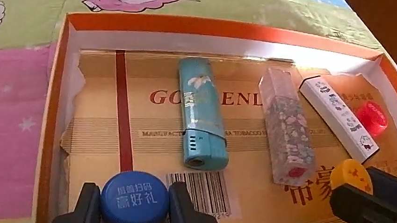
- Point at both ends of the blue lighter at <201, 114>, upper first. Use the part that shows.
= <193, 57> and <207, 171>
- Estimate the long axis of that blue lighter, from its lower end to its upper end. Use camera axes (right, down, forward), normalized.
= [-0.09, -0.75, 0.66]
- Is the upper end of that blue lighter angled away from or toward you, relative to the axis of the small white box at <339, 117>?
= away
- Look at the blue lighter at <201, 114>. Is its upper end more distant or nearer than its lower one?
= more distant
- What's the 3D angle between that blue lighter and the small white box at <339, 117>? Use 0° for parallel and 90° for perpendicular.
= 24 deg
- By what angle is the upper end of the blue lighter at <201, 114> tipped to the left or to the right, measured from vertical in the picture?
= left by 7 deg
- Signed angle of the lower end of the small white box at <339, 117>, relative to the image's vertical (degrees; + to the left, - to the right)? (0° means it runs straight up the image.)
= -38
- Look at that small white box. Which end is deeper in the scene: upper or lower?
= upper
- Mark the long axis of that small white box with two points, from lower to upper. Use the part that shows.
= <369, 158> and <306, 78>
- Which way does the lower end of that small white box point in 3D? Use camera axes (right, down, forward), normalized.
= [0.47, 0.72, -0.50]
